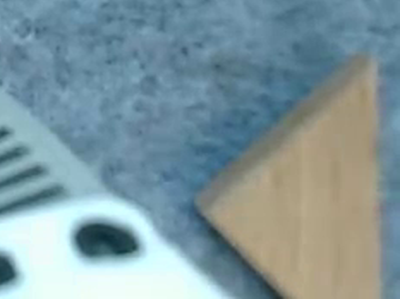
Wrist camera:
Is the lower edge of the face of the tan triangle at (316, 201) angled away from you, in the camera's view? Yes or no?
yes
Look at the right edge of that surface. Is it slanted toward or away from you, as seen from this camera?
away
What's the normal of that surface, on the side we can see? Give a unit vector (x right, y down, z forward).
x=0.27, y=0.22, z=-0.94
